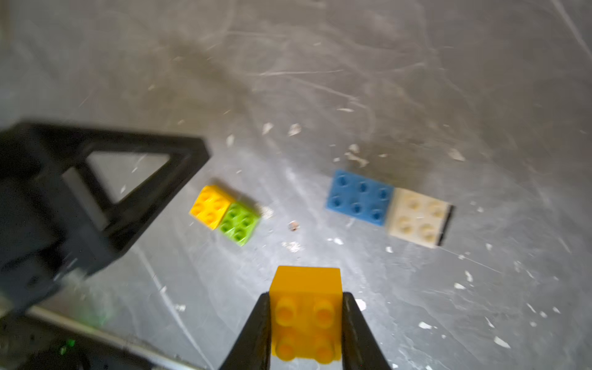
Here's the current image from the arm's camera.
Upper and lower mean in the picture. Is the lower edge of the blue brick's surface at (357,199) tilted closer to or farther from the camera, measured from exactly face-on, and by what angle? Farther by 7 deg.
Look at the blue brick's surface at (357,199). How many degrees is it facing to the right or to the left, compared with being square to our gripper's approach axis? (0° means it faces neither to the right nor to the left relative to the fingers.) Left by 11 deg.
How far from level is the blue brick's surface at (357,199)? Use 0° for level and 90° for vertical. 6 deg.
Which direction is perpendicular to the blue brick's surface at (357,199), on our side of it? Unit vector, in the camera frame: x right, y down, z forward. (-0.21, 0.05, -0.98)
